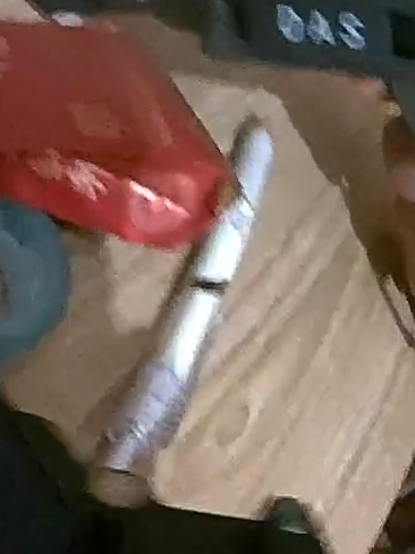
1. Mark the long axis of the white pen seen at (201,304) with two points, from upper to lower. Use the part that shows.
(264,120) and (113,478)
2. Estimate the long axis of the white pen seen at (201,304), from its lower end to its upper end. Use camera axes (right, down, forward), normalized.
(0.29, -0.67, 0.68)
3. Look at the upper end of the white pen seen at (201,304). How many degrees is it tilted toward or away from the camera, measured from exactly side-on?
away by 44°
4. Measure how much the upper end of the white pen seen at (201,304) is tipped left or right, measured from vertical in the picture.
right by 23°
